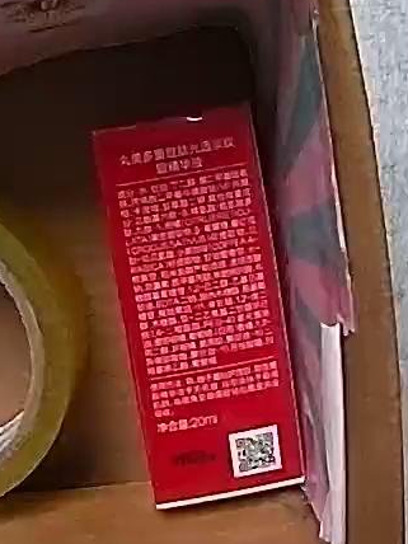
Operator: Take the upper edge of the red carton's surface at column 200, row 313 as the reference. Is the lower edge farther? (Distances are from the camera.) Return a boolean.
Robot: true
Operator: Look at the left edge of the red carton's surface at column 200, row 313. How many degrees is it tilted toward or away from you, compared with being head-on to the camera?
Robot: 5 degrees toward
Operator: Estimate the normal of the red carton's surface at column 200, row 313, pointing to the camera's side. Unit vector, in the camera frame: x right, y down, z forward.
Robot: x=0.08, y=0.13, z=-0.99
